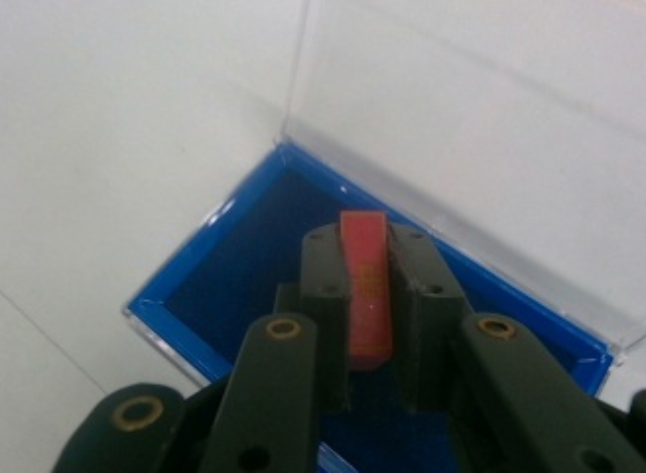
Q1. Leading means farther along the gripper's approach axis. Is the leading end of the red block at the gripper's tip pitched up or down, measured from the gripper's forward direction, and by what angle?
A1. up by 45°

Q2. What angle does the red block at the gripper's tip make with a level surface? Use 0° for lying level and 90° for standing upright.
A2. 4°

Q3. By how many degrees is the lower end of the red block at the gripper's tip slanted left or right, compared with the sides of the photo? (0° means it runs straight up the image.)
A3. right by 5°

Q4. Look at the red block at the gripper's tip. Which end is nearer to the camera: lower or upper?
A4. the lower end

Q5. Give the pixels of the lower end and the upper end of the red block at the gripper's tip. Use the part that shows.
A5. x=377, y=369 and x=363, y=210

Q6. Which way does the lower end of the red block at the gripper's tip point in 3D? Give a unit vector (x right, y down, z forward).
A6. x=0.03, y=0.89, z=-0.46

